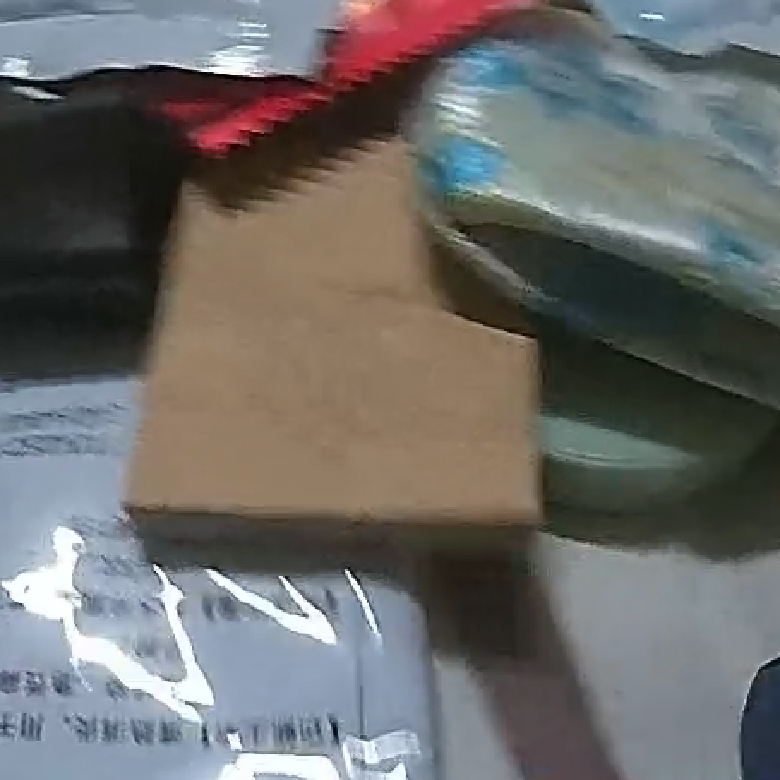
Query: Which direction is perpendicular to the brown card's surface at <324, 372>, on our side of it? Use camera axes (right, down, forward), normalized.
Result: (-0.02, -0.49, -0.87)
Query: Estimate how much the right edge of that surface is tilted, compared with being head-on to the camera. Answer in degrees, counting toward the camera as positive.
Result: 5
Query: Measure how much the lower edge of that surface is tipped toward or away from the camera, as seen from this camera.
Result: toward by 31°
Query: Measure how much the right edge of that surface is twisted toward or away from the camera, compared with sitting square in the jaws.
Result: toward by 6°
